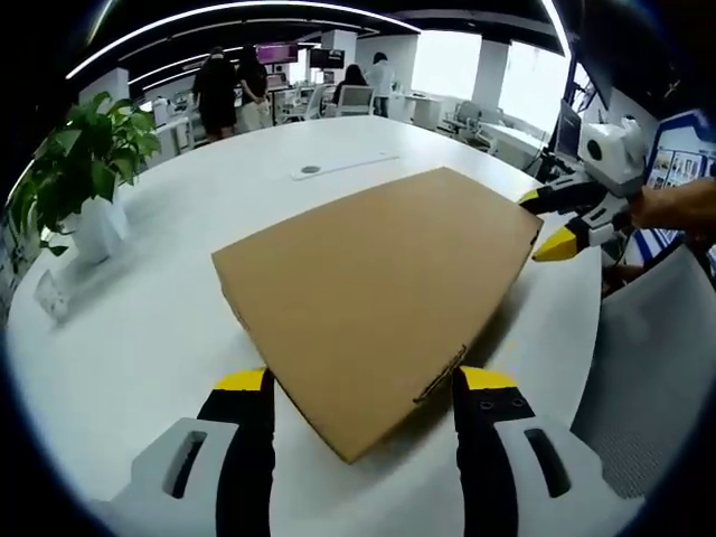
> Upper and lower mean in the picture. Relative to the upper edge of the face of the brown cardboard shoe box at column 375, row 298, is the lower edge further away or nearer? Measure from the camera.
Nearer.
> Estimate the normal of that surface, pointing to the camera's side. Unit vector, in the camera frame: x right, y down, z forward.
[0.07, -0.69, -0.72]
